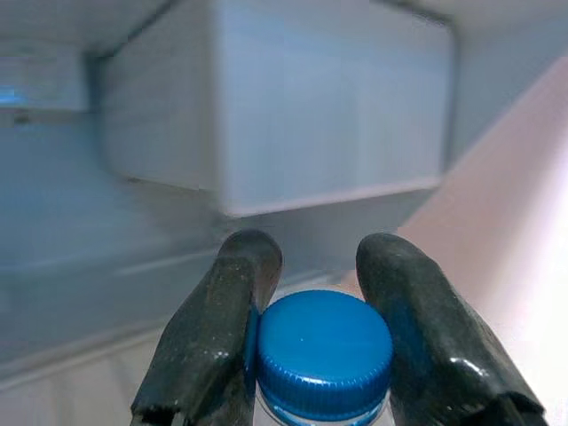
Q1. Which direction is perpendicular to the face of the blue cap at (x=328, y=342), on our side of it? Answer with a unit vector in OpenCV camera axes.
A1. (-0.02, -0.89, -0.45)

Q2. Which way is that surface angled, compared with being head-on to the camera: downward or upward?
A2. up

